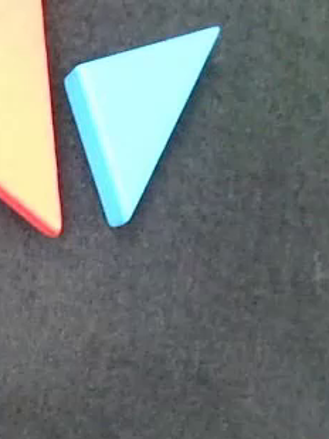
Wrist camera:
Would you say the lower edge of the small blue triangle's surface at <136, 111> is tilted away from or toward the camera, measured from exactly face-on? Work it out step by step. Normal (right, down, forward): [0.52, -0.15, -0.84]
Result: toward the camera
